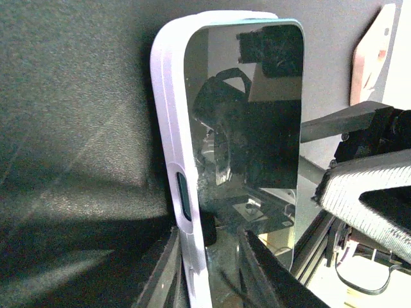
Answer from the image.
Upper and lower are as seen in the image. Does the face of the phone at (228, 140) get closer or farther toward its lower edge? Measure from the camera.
farther
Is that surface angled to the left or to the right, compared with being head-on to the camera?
right
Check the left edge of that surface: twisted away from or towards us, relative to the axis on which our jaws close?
towards
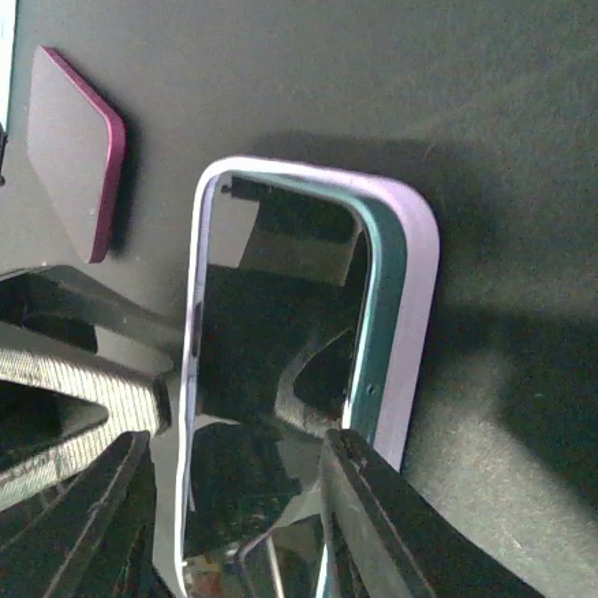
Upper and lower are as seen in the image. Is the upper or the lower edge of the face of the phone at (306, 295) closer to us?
upper
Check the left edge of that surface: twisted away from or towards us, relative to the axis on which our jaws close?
away
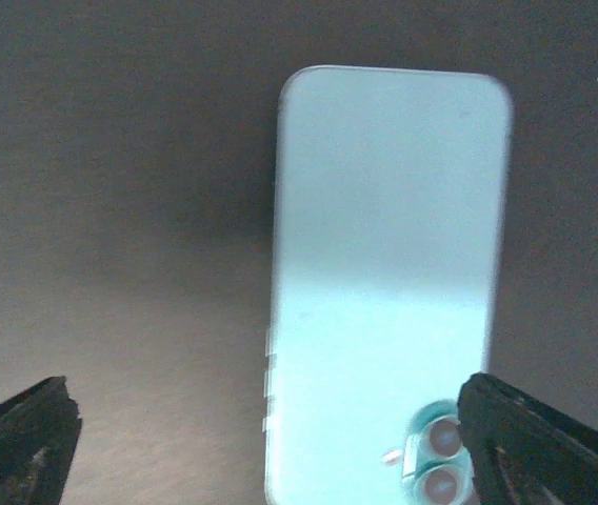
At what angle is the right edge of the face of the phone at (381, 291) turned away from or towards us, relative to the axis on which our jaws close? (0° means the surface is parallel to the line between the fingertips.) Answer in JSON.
{"direction": "away", "degrees": 5}
